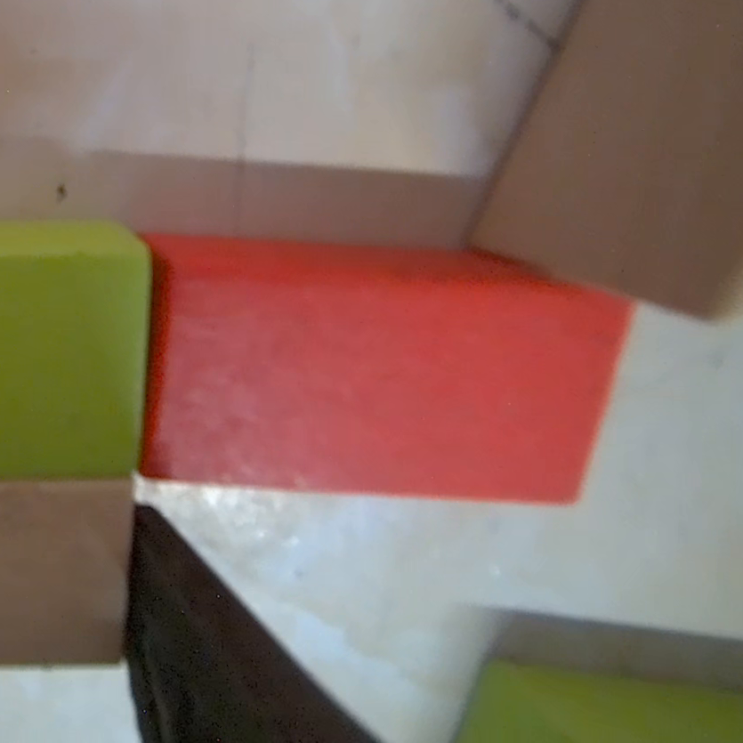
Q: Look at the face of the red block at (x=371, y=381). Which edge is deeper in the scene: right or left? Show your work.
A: Normal (right, down, forward): [0.55, 0.41, -0.73]
Result: Right
